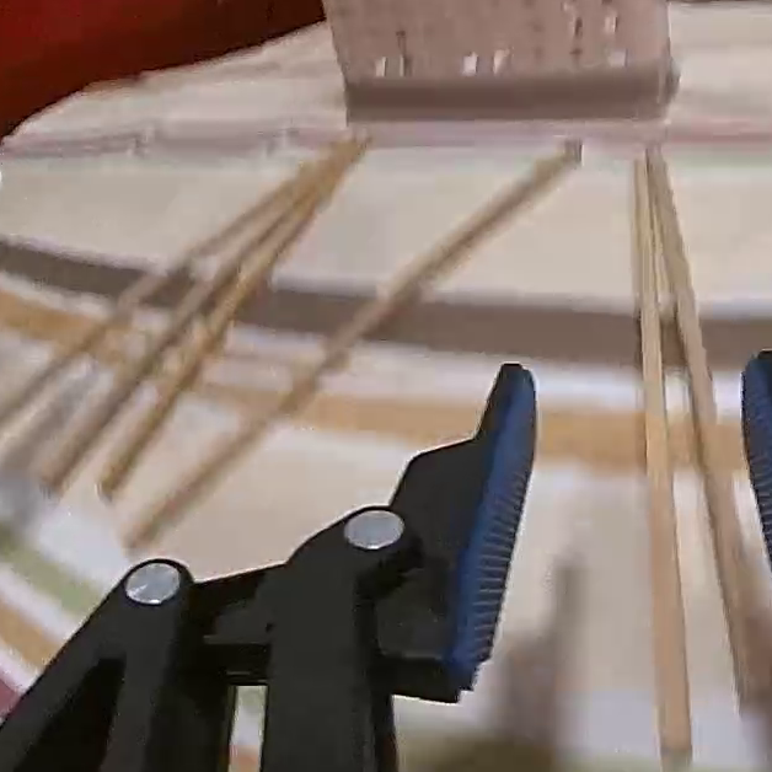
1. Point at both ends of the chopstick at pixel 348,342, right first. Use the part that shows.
575,142 and 132,545
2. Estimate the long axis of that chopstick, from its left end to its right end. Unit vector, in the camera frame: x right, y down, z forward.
(0.64, -0.64, 0.42)
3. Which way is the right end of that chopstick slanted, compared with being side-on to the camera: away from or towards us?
Away.
